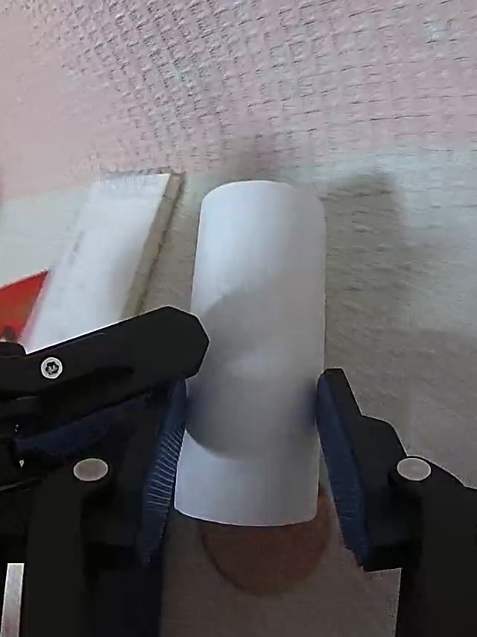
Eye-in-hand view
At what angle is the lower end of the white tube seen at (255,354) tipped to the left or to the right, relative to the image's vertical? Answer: Left by 3°.
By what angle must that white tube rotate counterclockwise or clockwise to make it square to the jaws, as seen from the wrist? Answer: Turn it CCW by 3°.
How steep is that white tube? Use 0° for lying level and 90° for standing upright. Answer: 5°.
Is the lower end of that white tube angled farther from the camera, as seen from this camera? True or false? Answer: False.
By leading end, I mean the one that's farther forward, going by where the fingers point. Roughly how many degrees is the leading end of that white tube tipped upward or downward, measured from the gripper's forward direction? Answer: Up by 54°.
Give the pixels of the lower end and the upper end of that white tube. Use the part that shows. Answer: (246,525) and (262,181)
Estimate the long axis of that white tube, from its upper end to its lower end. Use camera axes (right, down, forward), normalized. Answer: (-0.06, 0.97, -0.23)
